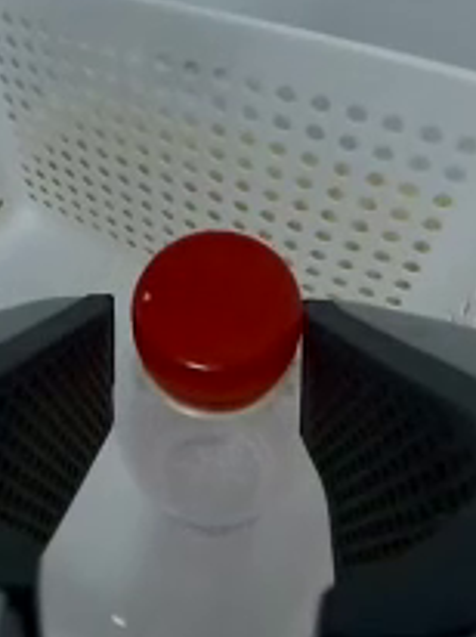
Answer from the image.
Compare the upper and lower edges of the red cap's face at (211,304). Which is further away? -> upper
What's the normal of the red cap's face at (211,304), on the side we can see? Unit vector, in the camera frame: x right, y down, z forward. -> [0.01, -0.31, -0.95]
